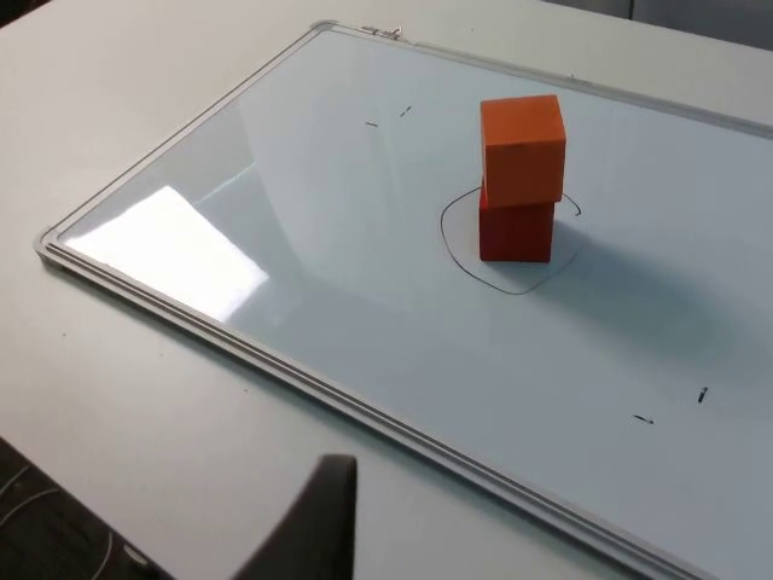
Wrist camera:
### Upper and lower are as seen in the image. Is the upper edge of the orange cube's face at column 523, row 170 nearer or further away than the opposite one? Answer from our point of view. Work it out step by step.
Normal (right, down, forward): (-0.09, 0.68, -0.73)
Result: nearer

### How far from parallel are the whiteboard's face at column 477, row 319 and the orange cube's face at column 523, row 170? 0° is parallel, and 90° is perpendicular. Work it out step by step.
Normal (right, down, forward): (-0.11, -0.68, -0.73)
Other normal: (-0.09, 0.68, -0.73)
Result: 85°

